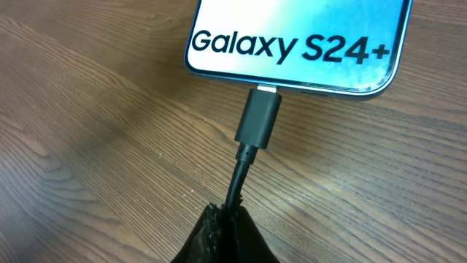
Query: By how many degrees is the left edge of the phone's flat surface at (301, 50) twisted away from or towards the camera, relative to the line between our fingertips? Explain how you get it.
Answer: Normal (right, down, forward): [-0.36, -0.12, -0.93]
Line between the fingertips: [1.00, 0.01, 0.00]
Result: 21° away from the camera
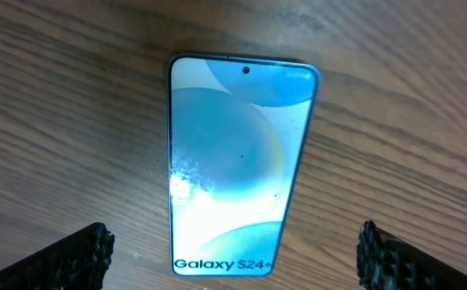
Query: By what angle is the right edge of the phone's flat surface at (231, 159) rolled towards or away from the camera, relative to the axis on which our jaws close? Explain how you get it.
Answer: Normal (right, down, forward): [0.05, 0.46, -0.89]
Line between the fingertips: [1.00, 0.01, -0.02]
Result: 4° away from the camera
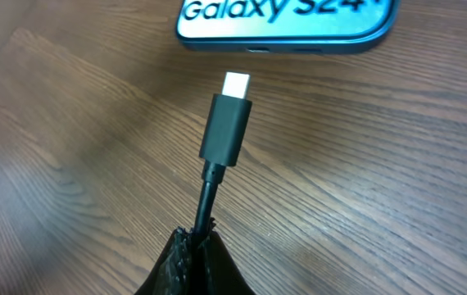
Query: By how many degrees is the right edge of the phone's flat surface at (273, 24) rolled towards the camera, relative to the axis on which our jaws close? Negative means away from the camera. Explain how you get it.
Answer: Normal (right, down, forward): [-0.35, -0.19, -0.92]
Line between the fingertips: [0.99, 0.01, 0.11]
Result: 27
